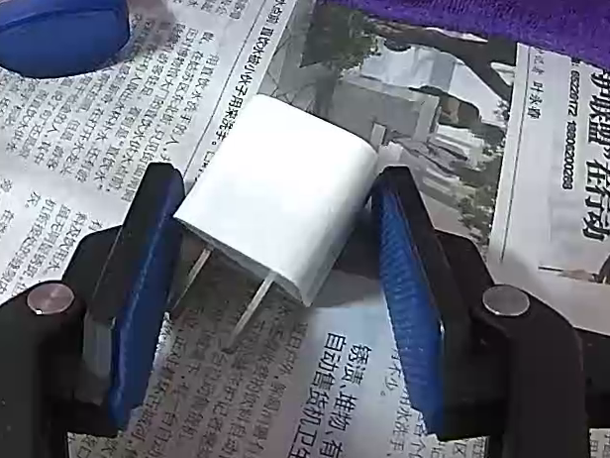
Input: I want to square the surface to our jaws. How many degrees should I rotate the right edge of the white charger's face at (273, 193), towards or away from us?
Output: Turn it away from us by 3 degrees.
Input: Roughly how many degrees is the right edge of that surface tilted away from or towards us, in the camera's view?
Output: Towards us by 3 degrees.
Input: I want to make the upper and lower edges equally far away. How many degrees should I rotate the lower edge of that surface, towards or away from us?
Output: Turn it away from us by 17 degrees.
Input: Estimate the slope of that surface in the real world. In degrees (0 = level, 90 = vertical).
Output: 9 degrees.
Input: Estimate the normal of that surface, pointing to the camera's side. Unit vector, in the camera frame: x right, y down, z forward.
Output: (-0.01, -0.24, -0.97)
